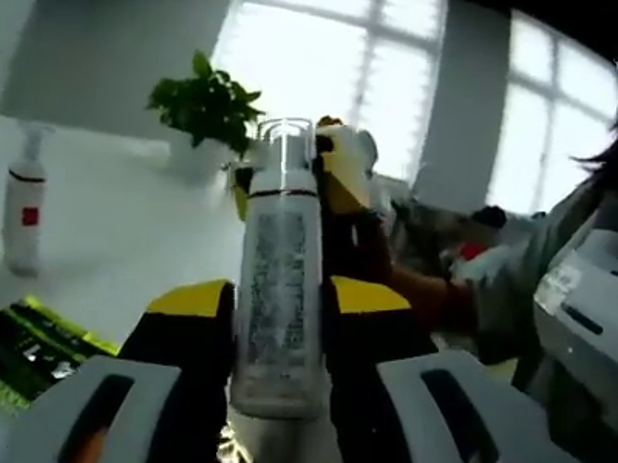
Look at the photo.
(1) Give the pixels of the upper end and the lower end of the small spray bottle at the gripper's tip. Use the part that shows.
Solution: [287, 119] and [274, 418]
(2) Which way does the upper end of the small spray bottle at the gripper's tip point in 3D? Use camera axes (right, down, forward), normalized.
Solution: (-0.01, -0.89, 0.46)
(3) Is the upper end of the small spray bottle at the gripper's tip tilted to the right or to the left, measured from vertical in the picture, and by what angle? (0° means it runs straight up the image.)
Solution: To the right by 3°.
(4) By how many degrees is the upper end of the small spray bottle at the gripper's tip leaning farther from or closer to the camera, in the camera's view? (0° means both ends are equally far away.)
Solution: Farther from the camera by 25°.
